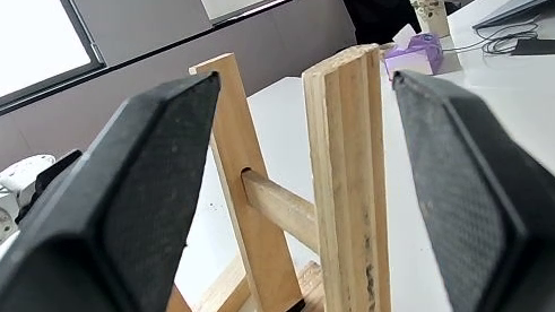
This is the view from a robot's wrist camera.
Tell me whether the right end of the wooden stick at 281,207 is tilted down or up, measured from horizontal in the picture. down
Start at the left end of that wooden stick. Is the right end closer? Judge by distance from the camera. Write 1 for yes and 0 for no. 1
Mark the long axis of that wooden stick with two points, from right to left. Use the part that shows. 325,239 and 240,177
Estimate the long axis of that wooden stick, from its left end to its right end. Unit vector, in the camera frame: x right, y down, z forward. (0.54, 0.28, -0.79)
